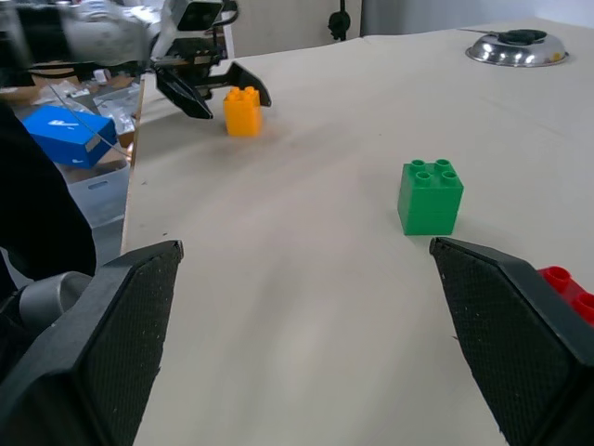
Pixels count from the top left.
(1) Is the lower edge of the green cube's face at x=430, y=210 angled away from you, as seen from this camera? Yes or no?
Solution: yes
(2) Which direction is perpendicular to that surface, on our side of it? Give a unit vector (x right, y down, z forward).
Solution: (-0.09, 0.56, -0.82)
